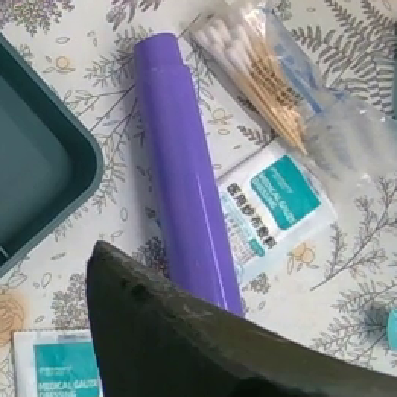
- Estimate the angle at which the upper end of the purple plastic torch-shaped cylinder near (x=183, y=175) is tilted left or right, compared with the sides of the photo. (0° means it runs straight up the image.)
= 12 degrees left.
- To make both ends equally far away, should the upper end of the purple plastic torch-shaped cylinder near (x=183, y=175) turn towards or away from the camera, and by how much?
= Turn it 7 degrees towards the camera.
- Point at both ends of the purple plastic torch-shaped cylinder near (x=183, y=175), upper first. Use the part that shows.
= (x=154, y=35) and (x=212, y=319)
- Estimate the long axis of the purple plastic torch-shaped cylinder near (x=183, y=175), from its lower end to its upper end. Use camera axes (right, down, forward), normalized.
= [-0.18, -0.98, 0.07]
